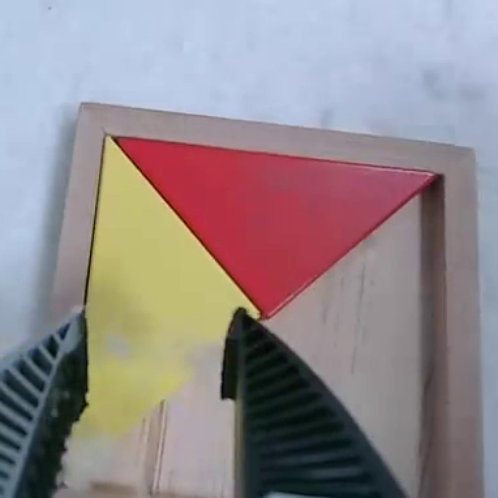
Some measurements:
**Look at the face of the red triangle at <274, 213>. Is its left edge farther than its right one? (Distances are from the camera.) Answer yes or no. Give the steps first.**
Normal (right, down, forward): [0.22, -0.19, -0.96]
Result: no

